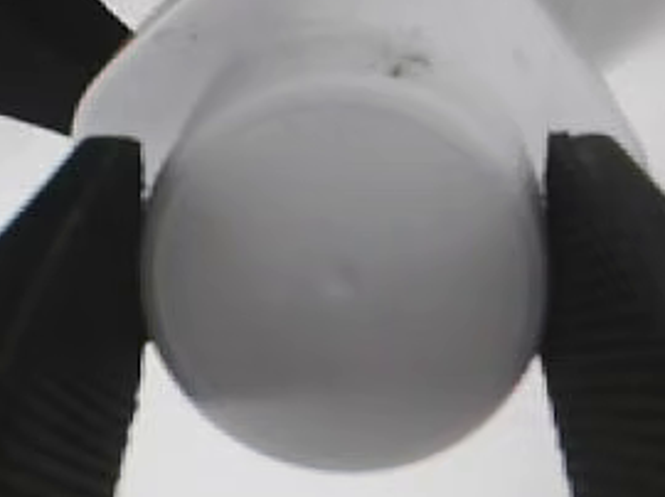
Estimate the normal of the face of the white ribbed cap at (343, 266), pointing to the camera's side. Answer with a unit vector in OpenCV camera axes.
[-0.14, 0.38, -0.91]
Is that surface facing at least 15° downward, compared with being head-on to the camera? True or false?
true
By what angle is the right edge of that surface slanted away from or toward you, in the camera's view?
8° toward me
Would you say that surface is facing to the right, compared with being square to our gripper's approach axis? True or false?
false
